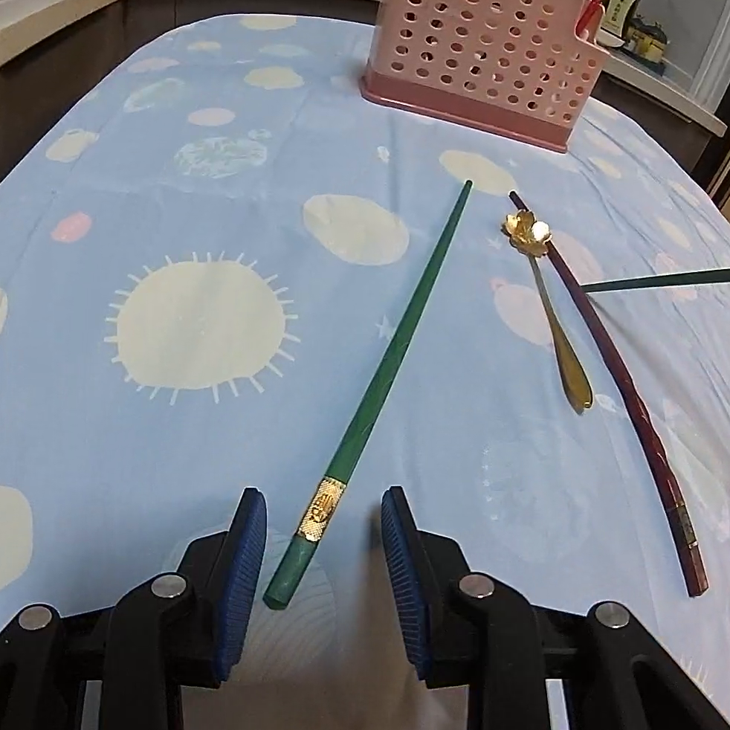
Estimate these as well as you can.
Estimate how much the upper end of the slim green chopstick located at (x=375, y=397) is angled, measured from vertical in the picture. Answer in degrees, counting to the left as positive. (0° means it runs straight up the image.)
-25

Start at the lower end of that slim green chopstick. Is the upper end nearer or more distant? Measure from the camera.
More distant

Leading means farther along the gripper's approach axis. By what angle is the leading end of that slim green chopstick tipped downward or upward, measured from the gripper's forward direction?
38 deg up

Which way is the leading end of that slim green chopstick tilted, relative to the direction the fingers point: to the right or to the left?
Right

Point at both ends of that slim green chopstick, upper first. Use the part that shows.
(x=469, y=181) and (x=271, y=608)

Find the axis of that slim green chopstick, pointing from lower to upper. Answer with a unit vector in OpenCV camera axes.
[0.36, -0.71, 0.61]

